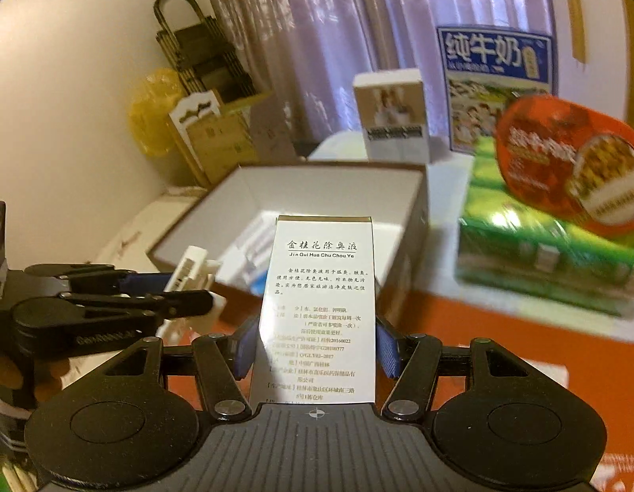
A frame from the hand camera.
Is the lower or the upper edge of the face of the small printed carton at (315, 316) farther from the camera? Upper
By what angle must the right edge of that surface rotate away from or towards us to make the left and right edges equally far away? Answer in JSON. {"turn": "away", "degrees": 4}
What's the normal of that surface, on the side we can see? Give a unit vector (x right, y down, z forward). (-0.07, -0.55, -0.84)
